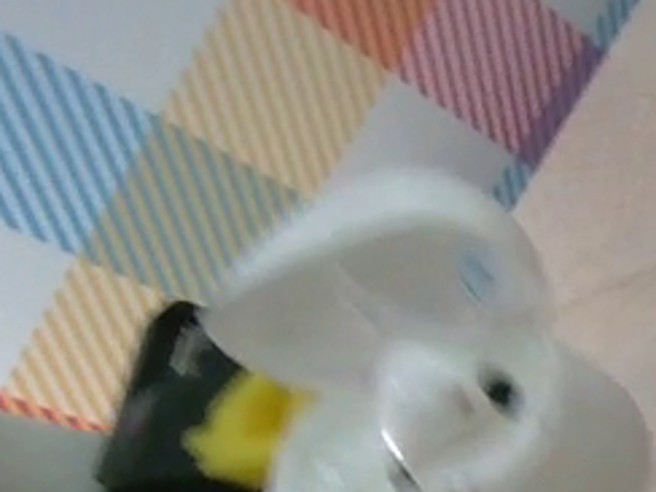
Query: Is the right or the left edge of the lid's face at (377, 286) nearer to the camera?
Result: right
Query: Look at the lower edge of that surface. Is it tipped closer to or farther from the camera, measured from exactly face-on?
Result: farther
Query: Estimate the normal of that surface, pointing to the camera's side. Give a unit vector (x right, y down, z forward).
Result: [-0.42, 0.63, -0.65]
